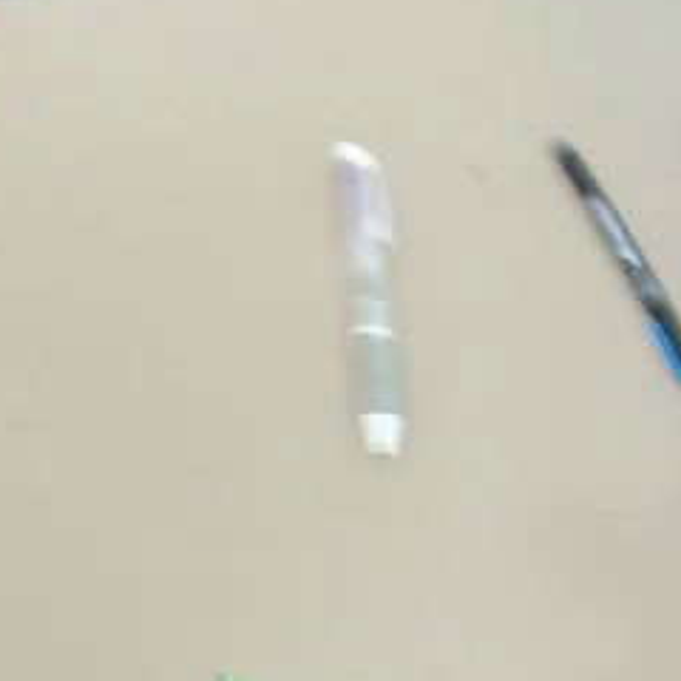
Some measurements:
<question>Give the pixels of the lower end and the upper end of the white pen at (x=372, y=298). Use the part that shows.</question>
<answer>(x=377, y=456) and (x=360, y=141)</answer>
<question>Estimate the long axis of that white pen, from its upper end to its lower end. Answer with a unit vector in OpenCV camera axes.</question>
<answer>[0.02, 0.92, -0.38]</answer>
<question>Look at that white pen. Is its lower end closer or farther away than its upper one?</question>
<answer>closer</answer>
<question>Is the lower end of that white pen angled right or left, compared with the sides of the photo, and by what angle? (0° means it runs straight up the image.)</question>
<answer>3 degrees right</answer>
